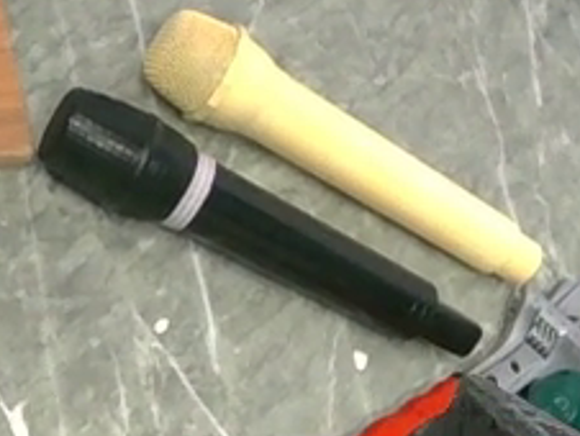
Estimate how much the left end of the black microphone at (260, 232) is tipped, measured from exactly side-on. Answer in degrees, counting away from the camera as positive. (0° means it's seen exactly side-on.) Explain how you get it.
Ends: left (50, 120); right (476, 347)
Axis, right to left (right, down, forward): [-0.78, -0.43, -0.45]
Result: -27
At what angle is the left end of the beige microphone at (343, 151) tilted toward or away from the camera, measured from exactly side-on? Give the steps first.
Ends: left (157, 33); right (535, 273)
Axis, right to left (right, down, forward): [-0.77, -0.46, -0.44]
Result: 27° toward
